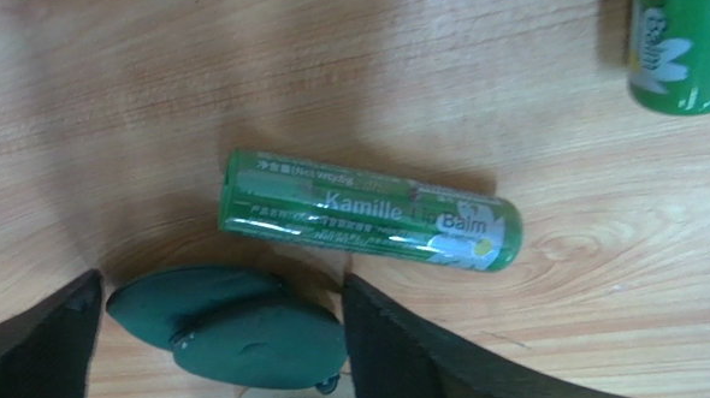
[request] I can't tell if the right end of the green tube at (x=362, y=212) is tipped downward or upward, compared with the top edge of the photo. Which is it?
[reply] Down.
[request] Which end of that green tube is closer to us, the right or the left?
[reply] Left.
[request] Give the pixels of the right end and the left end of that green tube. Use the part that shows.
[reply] (x=521, y=243) and (x=222, y=185)
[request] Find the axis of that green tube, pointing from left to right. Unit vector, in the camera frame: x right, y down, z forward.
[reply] x=0.93, y=0.19, z=0.31
